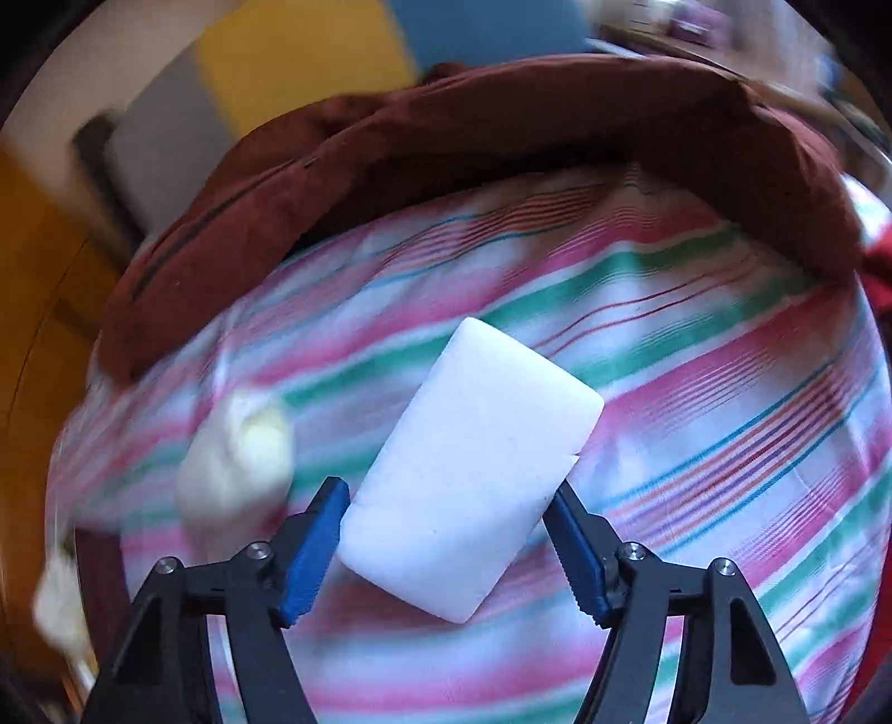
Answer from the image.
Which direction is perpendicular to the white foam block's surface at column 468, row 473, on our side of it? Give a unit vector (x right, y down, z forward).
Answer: [-0.01, -0.16, -0.99]
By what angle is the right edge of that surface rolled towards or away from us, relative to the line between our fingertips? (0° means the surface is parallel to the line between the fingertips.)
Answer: 1 degree towards
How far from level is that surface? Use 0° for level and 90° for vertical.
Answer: 22 degrees
